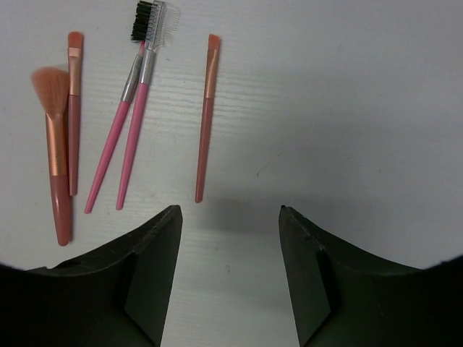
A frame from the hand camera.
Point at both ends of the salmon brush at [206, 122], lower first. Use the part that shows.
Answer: [198, 202] and [215, 35]
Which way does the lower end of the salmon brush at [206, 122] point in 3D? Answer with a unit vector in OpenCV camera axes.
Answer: [-0.12, 0.98, 0.17]
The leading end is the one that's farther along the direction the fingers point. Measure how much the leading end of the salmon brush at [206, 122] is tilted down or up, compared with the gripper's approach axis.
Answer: 50° up
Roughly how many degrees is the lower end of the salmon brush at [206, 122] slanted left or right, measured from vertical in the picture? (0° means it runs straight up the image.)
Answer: 6° left
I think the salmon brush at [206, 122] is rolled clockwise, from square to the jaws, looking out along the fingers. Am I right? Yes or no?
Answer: yes
